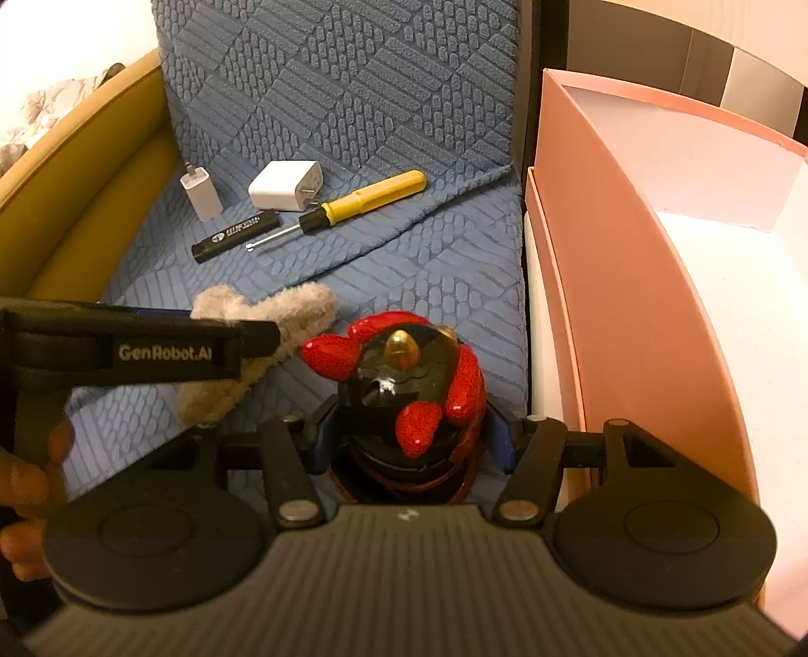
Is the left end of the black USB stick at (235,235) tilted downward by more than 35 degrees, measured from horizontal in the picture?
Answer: no
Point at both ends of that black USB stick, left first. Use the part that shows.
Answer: (192,256) and (278,216)
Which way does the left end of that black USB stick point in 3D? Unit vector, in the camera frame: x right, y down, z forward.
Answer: x=-0.88, y=0.43, z=-0.23
